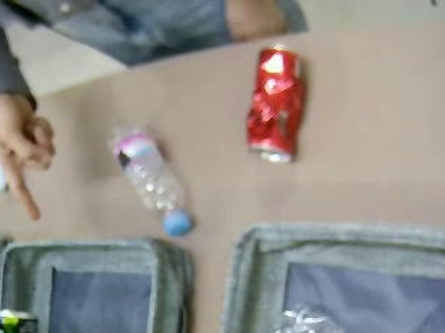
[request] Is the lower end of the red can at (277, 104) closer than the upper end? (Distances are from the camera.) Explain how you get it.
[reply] Ends: lower (271, 160); upper (281, 48)
Axis, upper to lower (right, down, forward): x=-0.16, y=0.98, z=-0.14
Result: yep
